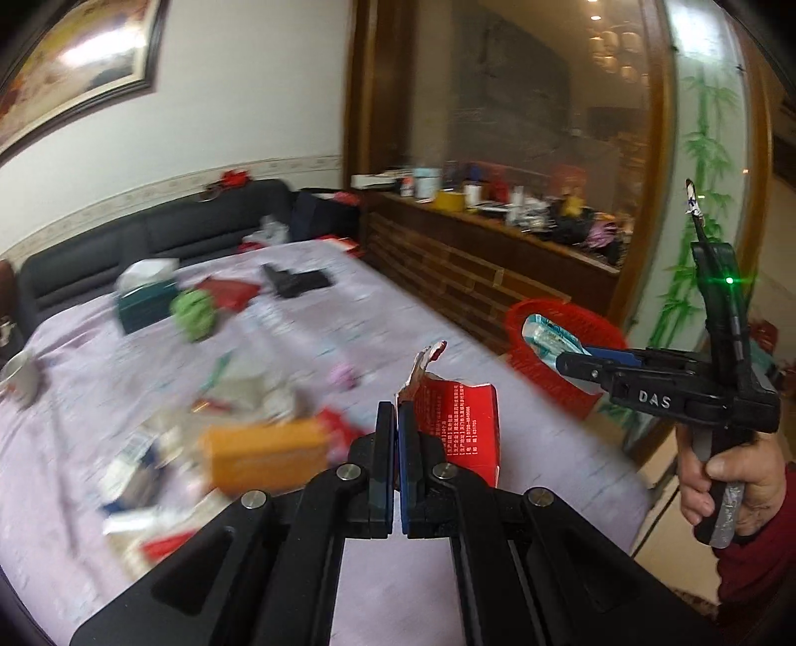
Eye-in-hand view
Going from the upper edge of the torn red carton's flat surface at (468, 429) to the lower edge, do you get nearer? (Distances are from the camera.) Yep.
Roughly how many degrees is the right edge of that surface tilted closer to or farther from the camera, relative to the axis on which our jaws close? 11 degrees closer.
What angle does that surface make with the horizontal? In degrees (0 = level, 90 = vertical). 17 degrees.
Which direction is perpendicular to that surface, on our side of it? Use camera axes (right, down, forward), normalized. [-0.17, -0.71, -0.68]
